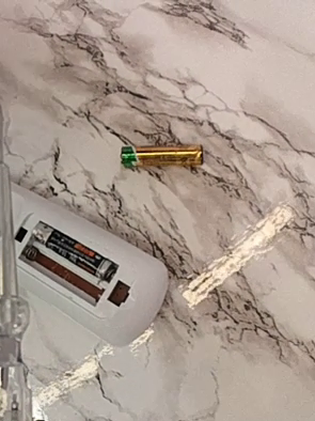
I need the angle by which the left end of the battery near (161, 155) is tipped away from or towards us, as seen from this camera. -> 1° away.
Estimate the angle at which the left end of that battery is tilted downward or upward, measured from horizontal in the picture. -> 1° down.
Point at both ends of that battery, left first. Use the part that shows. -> (120, 157) and (202, 155)
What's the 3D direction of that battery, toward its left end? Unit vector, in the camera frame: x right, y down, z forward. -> [-1.00, 0.00, 0.03]
